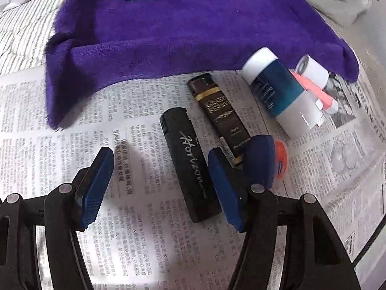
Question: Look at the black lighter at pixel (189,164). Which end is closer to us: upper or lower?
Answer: the lower end

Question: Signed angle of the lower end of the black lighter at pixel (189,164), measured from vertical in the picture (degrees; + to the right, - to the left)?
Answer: 18

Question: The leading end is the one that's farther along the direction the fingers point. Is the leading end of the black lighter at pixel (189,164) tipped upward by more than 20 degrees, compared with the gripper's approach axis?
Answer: yes

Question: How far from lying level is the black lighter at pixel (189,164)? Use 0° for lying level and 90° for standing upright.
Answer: 4 degrees

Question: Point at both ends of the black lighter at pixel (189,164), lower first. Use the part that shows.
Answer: (206,219) and (170,108)

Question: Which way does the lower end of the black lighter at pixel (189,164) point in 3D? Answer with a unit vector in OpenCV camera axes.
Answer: (0.32, 0.90, -0.29)

